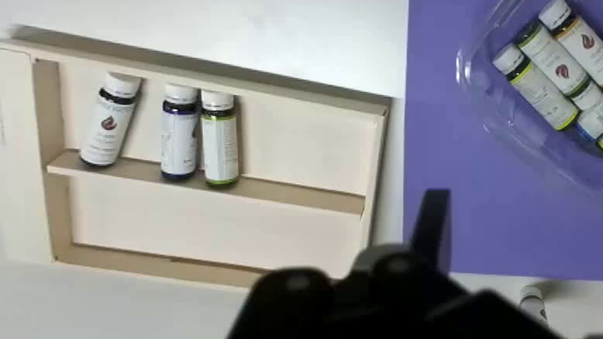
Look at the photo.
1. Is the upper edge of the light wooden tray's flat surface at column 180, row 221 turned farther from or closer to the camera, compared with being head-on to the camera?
closer to the camera
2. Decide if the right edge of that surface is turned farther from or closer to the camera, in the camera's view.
closer to the camera
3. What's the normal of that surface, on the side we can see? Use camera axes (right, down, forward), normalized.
[-0.25, 0.41, -0.88]
